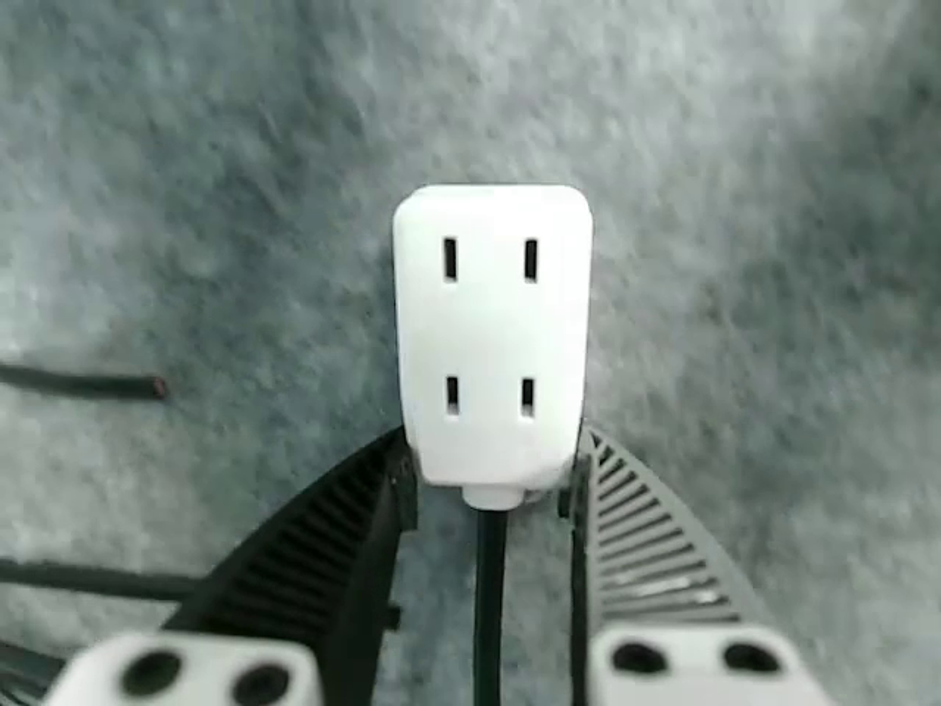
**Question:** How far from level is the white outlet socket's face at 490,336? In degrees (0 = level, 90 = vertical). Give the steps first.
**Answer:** Normal (right, down, forward): x=-0.14, y=0.30, z=-0.94
Up: x=-0.15, y=0.27, z=-0.95
Result: 2 degrees

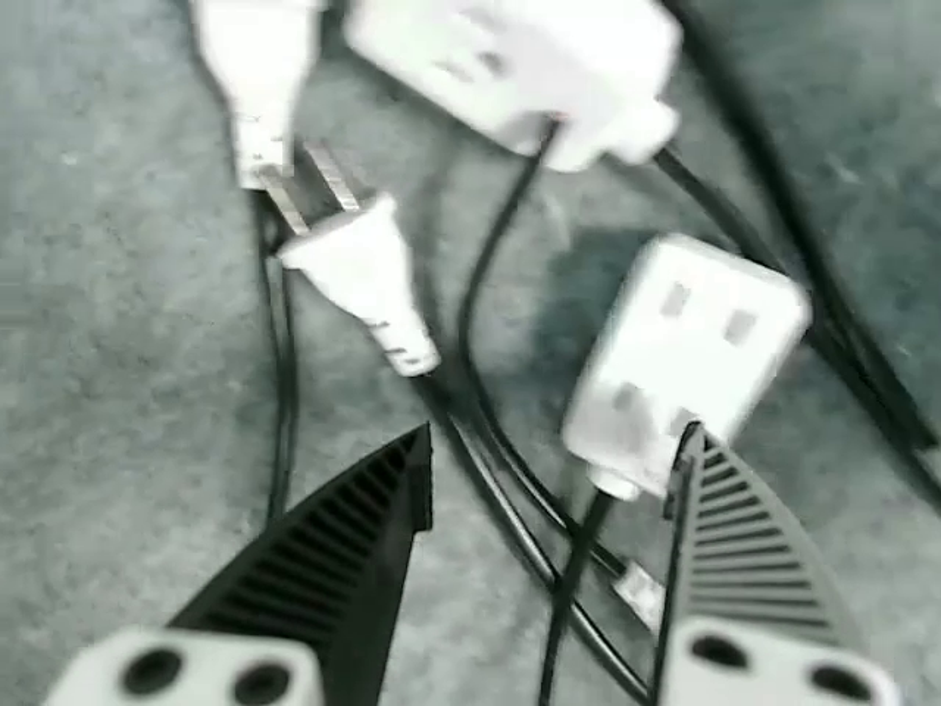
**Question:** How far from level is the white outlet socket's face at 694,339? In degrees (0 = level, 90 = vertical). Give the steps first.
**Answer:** Normal (right, down, forward): x=-0.32, y=0.35, z=-0.88
Up: x=-0.05, y=0.34, z=-0.94
Result: 16 degrees

